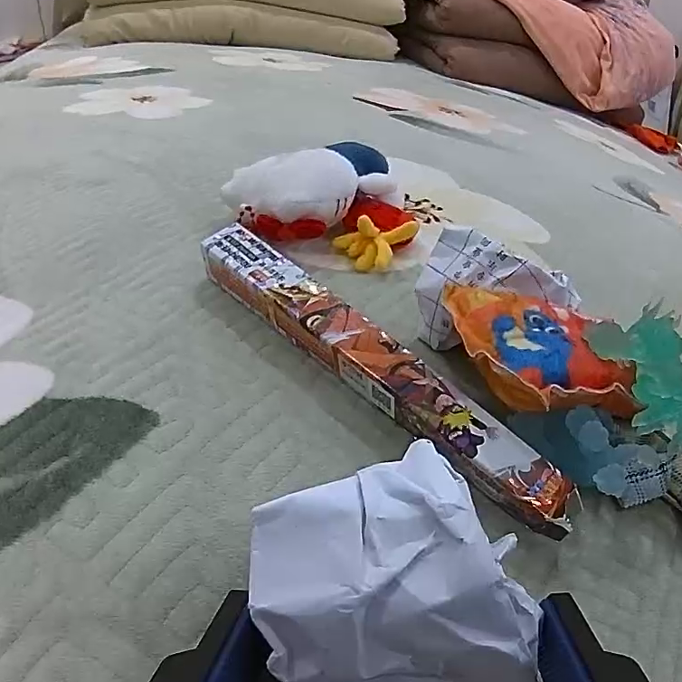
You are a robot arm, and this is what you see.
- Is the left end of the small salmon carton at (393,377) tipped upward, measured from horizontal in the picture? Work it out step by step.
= Ends: left (206,238); right (576,524)
Result: Yes
